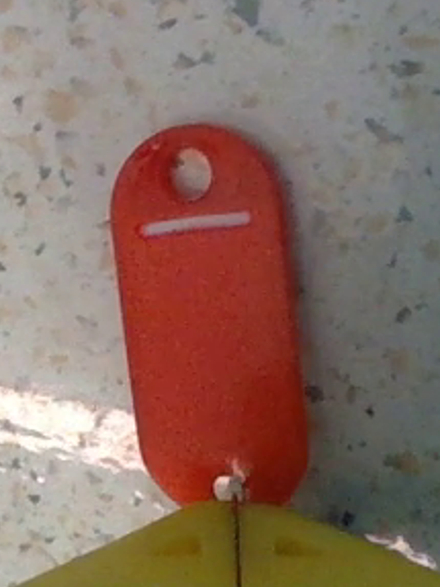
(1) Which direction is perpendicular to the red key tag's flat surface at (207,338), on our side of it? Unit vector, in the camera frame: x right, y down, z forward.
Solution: x=-0.22, y=0.24, z=-0.95
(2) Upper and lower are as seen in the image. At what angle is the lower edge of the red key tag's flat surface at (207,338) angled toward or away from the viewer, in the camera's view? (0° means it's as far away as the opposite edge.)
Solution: Away by 18 degrees
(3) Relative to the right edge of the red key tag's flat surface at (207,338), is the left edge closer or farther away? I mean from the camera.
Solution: Farther away
